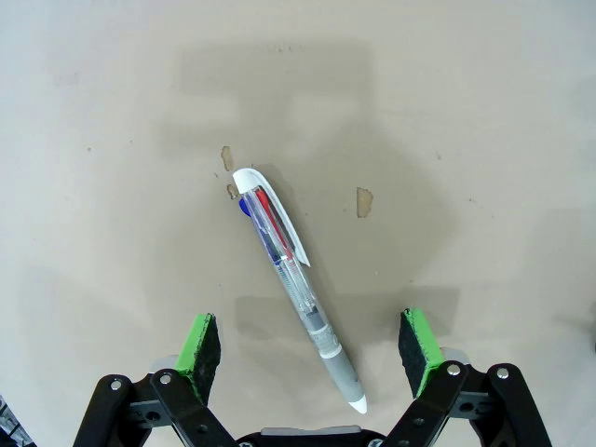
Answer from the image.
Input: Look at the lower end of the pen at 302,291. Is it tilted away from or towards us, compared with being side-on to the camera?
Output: away
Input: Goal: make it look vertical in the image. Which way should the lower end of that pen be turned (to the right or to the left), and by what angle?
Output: turn it left by 25 deg
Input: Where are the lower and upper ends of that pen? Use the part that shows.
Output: 361,414 and 245,167
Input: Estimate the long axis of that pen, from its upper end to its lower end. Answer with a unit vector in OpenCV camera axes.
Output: x=0.39, y=0.89, z=0.22
